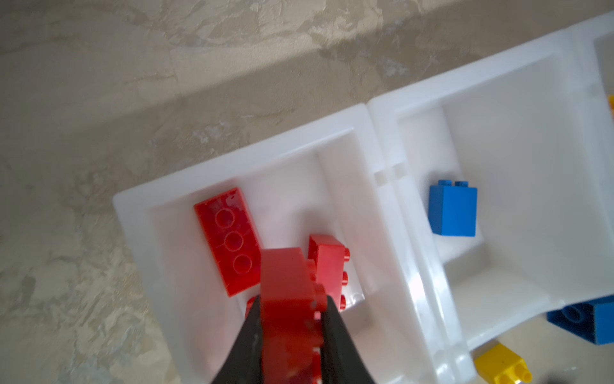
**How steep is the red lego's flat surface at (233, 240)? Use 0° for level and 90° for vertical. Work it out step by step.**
Normal (right, down, forward): x=0.18, y=0.06, z=-0.98
Up: x=0.16, y=0.04, z=-0.99
Result: 2 degrees

